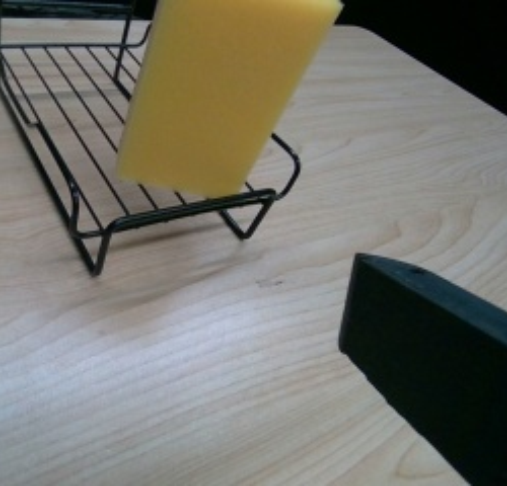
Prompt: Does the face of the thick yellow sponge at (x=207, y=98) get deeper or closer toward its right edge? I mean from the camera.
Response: deeper

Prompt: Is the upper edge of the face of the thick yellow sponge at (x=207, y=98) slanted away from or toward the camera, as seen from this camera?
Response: toward

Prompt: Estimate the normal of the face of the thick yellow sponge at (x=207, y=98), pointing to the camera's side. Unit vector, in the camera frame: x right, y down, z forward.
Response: (0.18, 0.71, -0.68)

